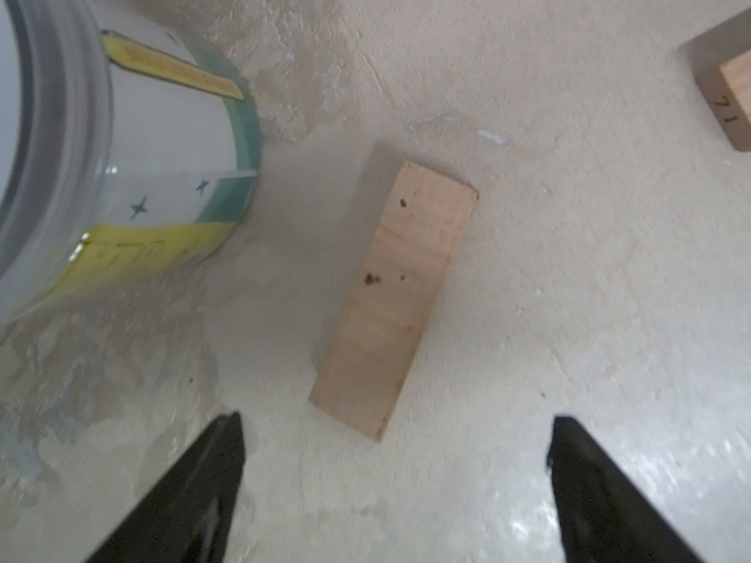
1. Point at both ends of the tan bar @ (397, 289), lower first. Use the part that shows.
(341, 422) and (445, 173)
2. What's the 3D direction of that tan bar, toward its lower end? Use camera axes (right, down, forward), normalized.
x=-0.40, y=0.88, z=0.26
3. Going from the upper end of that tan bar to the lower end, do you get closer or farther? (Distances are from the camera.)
Farther
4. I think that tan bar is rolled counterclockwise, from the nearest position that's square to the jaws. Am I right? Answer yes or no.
No
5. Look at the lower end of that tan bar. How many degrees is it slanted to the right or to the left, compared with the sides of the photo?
To the left by 23°
